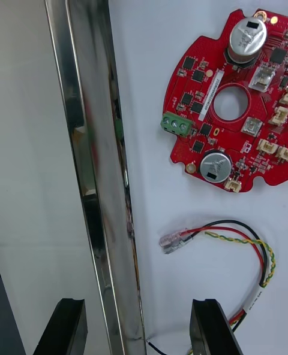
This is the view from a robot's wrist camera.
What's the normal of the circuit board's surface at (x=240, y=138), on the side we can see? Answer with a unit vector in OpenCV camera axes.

x=-0.28, y=0.16, z=-0.95

